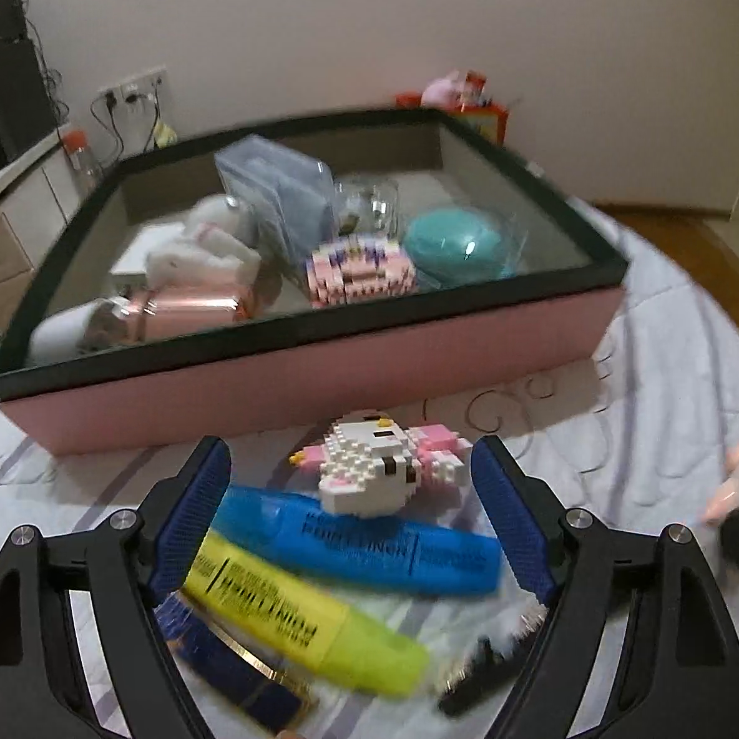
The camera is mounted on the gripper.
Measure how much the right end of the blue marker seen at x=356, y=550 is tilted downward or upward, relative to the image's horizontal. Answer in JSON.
{"direction": "down", "degrees": 13}
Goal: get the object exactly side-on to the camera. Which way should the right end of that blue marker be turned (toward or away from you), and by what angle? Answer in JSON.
{"turn": "away", "degrees": 3}
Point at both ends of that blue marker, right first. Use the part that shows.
x=499, y=574 and x=217, y=507
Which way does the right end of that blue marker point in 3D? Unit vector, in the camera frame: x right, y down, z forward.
[0.97, 0.19, -0.13]
